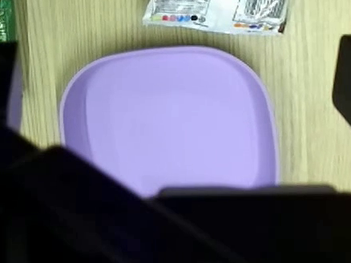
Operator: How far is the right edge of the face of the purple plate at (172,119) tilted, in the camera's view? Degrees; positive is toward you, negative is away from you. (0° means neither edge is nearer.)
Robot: 1
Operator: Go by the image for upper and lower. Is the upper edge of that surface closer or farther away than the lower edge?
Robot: Closer.
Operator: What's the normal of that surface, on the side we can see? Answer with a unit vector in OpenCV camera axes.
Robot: (-0.02, 0.44, -0.90)
